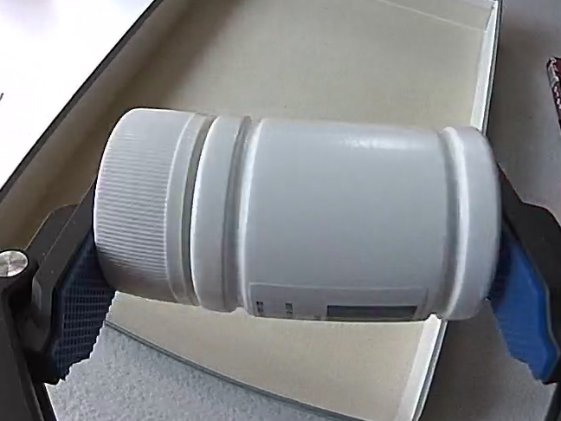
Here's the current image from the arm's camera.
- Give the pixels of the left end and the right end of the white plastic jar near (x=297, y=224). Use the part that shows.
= (x=93, y=200) and (x=501, y=228)
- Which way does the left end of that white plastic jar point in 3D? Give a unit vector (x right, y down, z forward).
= x=-0.99, y=-0.07, z=0.08
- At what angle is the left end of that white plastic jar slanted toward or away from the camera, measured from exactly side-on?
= away by 3 degrees
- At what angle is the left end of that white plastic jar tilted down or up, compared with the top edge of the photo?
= up by 4 degrees
